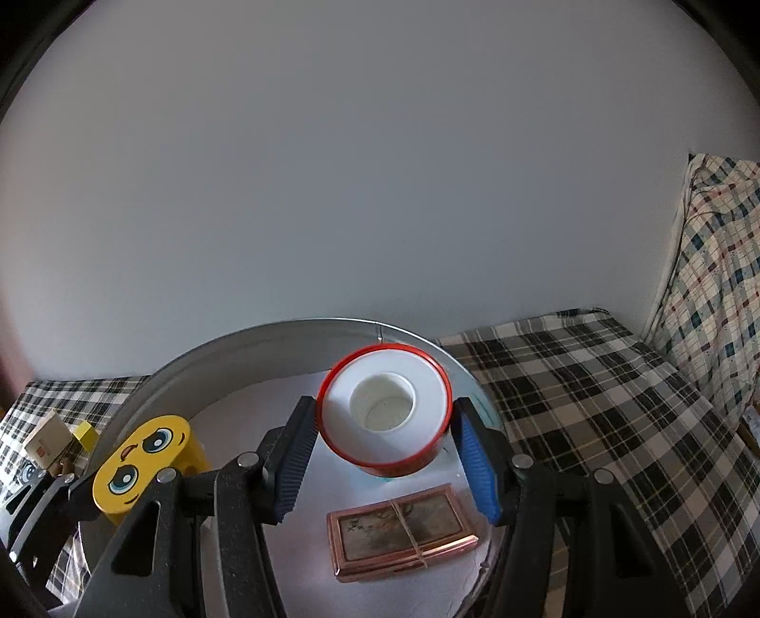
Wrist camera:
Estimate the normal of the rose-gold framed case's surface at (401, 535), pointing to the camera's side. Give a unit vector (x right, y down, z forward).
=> [-0.12, -0.88, -0.45]
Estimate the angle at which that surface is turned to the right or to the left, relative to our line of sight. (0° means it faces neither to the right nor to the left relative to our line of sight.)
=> 4° left.
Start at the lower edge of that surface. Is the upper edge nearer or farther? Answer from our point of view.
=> Farther.
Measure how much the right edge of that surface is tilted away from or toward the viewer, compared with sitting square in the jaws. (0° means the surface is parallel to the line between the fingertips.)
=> 7° toward.
